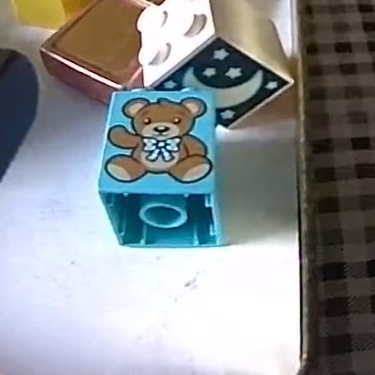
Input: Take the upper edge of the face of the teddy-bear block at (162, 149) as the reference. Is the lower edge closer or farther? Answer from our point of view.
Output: closer
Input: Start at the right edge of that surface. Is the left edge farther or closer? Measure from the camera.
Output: farther
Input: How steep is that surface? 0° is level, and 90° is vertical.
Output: 5°
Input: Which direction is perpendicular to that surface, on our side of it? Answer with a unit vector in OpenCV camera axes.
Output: (-0.10, -0.56, -0.82)
